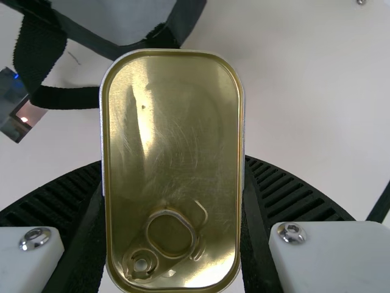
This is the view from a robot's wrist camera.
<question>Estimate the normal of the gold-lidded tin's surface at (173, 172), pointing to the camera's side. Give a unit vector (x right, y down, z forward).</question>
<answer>(0.05, 0.02, -1.00)</answer>
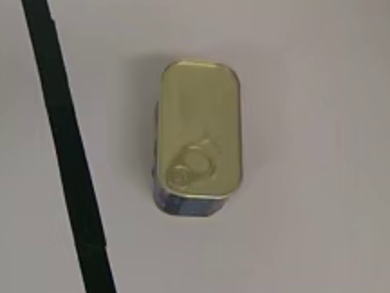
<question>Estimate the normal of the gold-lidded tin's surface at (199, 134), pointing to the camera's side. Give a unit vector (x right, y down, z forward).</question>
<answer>(0.17, -0.38, -0.91)</answer>
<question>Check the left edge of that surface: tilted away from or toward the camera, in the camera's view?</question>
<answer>Toward.</answer>
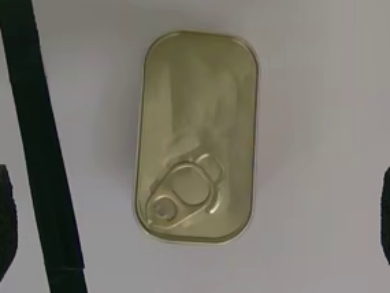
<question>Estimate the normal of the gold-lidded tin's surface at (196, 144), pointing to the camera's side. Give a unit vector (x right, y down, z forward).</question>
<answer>(0.05, -0.10, -0.99)</answer>
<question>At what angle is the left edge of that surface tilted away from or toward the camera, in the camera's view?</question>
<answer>3° toward.</answer>
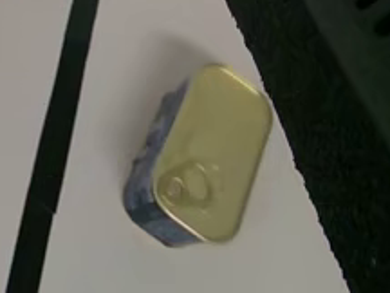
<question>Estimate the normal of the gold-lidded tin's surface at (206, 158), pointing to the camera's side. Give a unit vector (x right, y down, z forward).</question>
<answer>(0.48, -0.22, -0.85)</answer>
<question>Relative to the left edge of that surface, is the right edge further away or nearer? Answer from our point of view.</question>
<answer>Further away.</answer>
